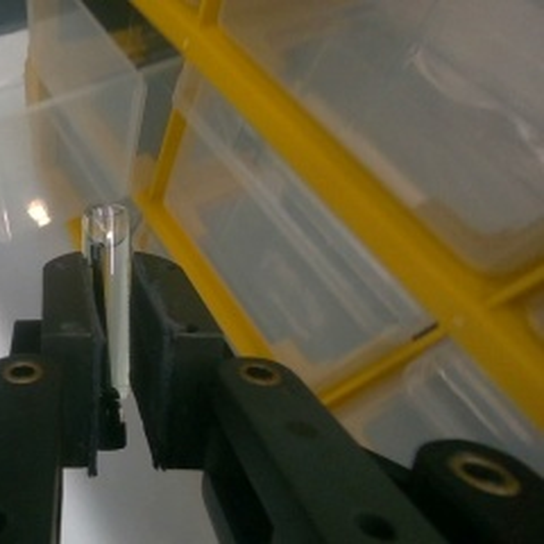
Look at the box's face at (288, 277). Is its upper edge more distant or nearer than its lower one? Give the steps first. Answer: Normal (right, down, forward): (-0.72, 0.35, -0.60)
Result: nearer
